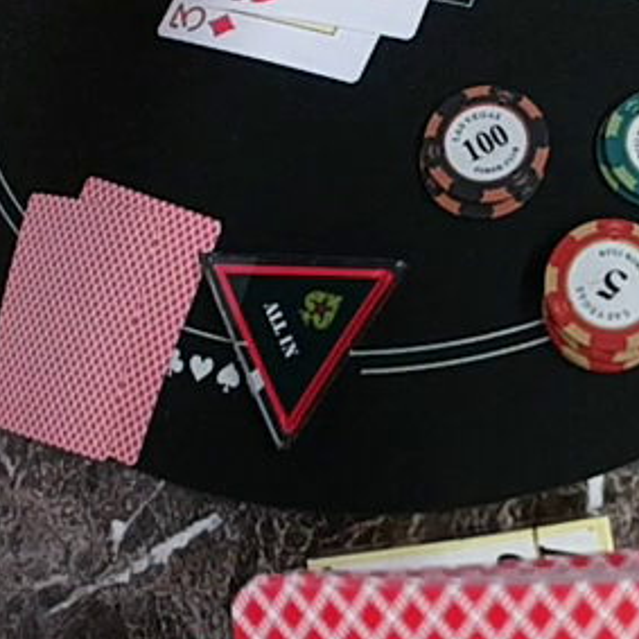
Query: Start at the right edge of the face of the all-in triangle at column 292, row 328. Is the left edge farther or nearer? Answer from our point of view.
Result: Farther
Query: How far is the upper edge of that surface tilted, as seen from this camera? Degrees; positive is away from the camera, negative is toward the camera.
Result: 9
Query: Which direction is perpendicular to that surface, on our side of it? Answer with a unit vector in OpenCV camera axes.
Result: [-0.29, -0.16, -0.94]
